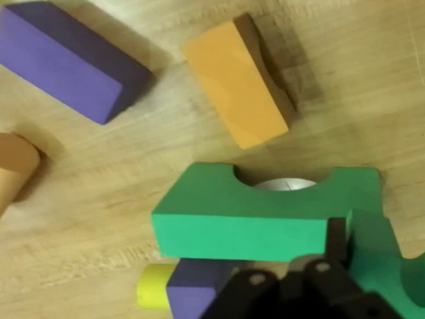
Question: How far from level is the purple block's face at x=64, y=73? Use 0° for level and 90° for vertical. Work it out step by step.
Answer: Normal (right, down, forward): (-0.31, 0.41, -0.86)
Up: (-0.31, 0.46, -0.84)
Result: 3 deg

